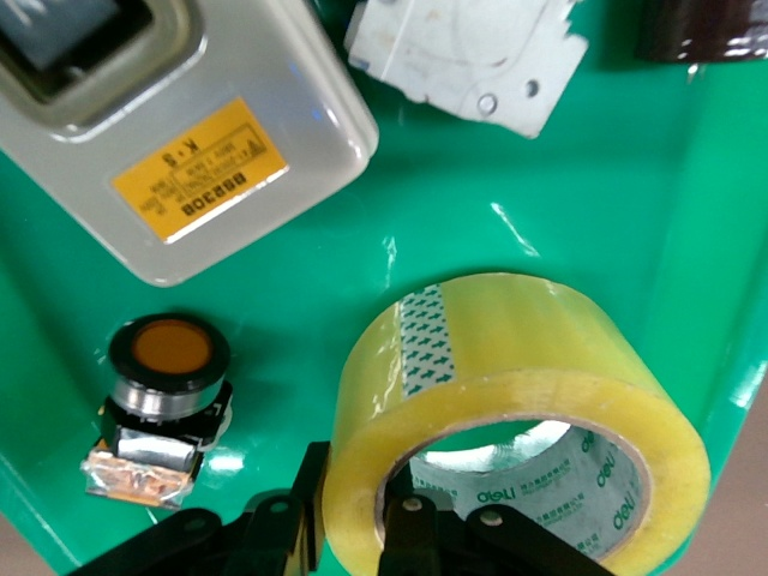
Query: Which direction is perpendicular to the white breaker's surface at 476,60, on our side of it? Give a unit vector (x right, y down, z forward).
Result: (0.04, 0.51, -0.86)
